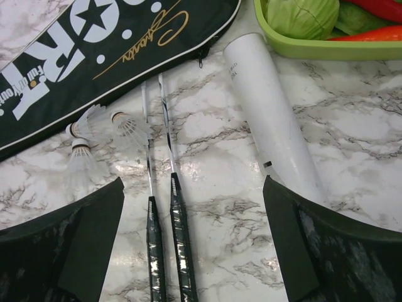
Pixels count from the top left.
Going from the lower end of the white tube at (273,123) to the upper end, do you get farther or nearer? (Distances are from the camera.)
farther
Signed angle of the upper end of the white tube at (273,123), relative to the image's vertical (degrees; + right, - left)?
-23
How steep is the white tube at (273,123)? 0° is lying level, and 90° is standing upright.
2°
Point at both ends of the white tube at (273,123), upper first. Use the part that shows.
(236,39) and (308,208)
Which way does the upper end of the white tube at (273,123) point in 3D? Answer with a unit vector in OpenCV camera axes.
(-0.32, -0.92, 0.22)
